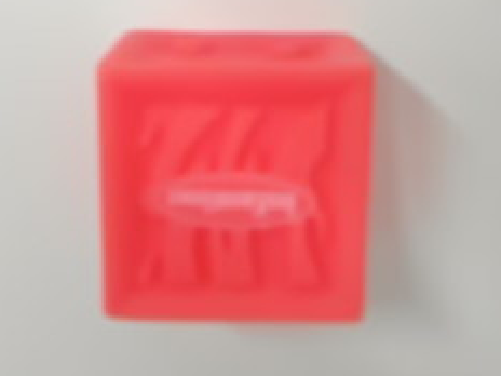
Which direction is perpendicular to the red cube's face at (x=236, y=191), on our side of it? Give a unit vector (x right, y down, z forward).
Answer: [0.02, 0.19, -0.98]
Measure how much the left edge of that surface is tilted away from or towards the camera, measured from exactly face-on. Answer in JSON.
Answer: {"direction": "none", "degrees": 0}
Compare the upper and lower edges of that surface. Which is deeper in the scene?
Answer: The lower edge
